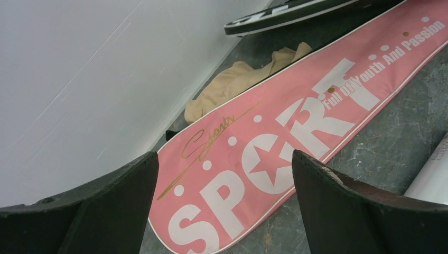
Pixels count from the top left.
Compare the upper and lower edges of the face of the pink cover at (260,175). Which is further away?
upper
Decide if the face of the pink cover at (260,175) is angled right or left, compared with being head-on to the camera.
left
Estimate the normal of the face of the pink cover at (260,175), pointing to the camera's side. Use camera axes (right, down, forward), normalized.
x=-0.36, y=-0.33, z=-0.87
